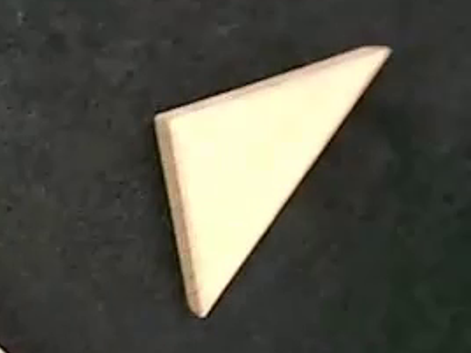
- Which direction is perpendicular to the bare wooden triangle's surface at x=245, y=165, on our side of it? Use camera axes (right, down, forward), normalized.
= x=0.41, y=0.13, z=-0.90
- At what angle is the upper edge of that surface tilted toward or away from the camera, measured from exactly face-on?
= toward the camera by 8°
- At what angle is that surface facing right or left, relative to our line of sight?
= right by 25°
